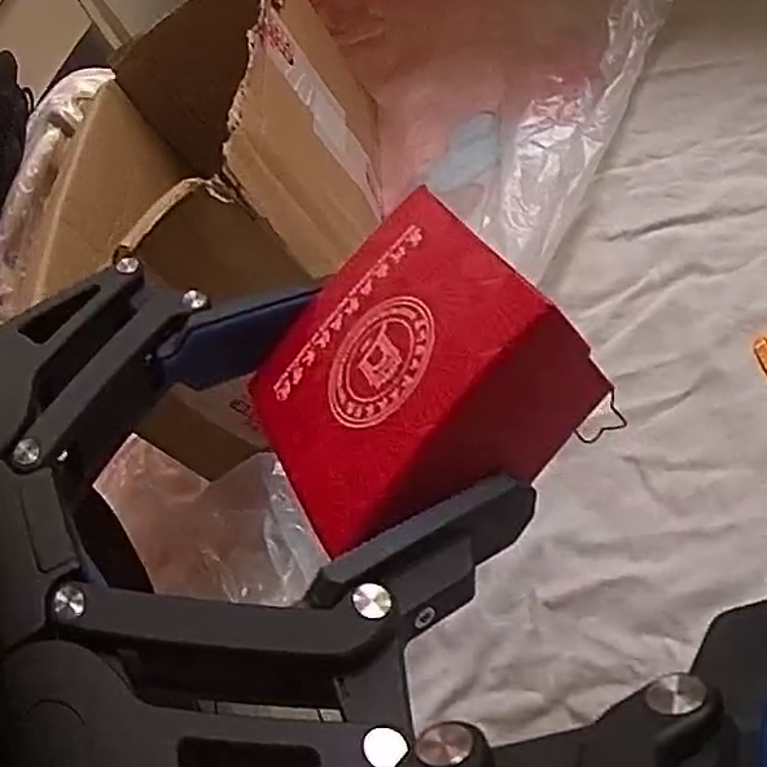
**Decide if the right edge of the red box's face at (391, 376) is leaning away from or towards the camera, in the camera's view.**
towards

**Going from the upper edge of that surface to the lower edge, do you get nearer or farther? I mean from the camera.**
nearer

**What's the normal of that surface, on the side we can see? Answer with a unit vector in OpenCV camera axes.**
[-0.64, -0.46, -0.62]

